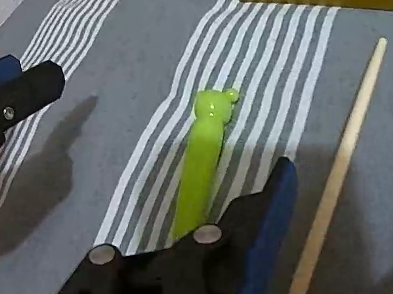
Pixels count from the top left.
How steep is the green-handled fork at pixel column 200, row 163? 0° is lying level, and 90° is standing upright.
2°
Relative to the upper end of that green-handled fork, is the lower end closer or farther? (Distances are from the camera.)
closer
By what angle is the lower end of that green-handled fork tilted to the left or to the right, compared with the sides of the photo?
12° to the left
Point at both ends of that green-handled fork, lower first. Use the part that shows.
column 185, row 243 and column 220, row 83
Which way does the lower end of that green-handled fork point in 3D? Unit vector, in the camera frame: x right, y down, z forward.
[-0.24, 0.89, -0.39]
